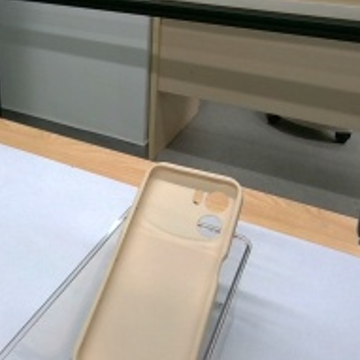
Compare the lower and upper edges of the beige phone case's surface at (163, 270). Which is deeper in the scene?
upper

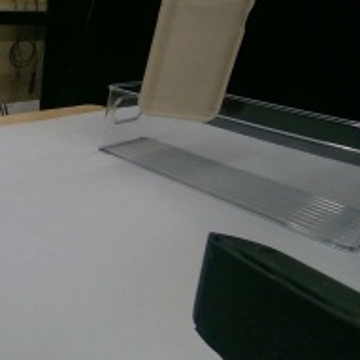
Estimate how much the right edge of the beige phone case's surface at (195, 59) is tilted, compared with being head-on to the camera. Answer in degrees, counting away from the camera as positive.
-7

